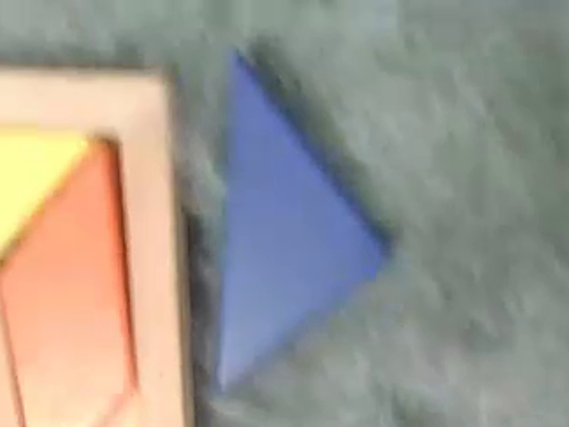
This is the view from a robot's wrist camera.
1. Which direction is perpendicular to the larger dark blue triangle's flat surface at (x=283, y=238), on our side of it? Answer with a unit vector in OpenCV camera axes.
(-0.15, 0.08, -0.99)
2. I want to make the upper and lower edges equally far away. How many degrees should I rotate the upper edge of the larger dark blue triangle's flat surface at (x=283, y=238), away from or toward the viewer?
turn it 6 degrees away from the viewer
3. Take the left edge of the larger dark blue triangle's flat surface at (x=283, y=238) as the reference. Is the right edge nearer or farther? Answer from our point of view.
nearer
